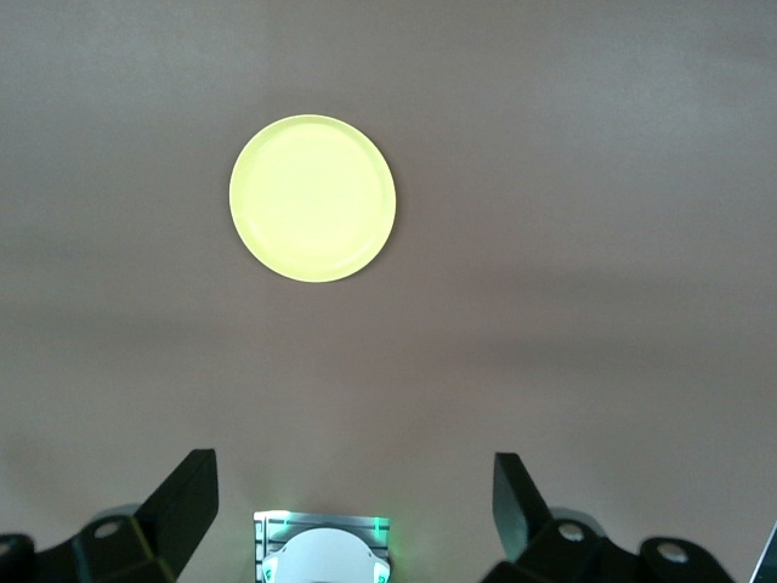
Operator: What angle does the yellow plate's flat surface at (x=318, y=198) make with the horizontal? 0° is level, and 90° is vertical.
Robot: 1°
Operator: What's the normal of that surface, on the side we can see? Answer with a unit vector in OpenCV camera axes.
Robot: (0.01, 0.30, -0.95)
